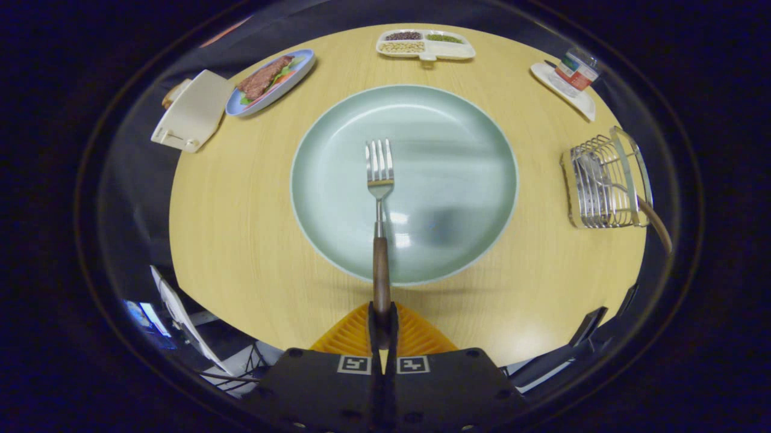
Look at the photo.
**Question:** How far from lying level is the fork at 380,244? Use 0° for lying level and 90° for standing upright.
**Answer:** 17 deg

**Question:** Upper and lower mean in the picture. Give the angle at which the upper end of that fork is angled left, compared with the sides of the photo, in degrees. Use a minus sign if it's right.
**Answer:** 1

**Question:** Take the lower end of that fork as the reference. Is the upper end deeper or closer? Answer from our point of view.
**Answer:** deeper

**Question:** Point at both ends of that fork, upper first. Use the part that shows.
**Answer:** 380,138 and 383,348

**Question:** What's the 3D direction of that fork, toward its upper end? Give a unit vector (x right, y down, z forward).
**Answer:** x=-0.02, y=-0.93, z=0.37

